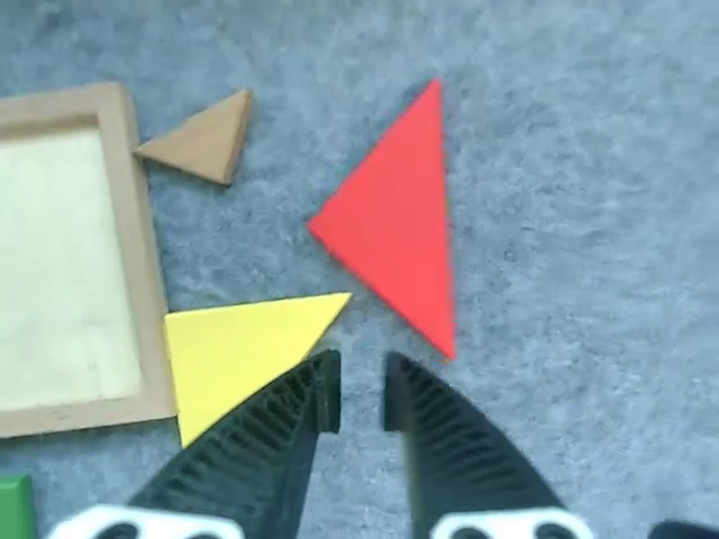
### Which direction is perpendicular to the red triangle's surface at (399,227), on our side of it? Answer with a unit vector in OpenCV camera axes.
(-0.11, 0.05, -0.99)

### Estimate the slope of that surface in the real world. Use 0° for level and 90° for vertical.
1°

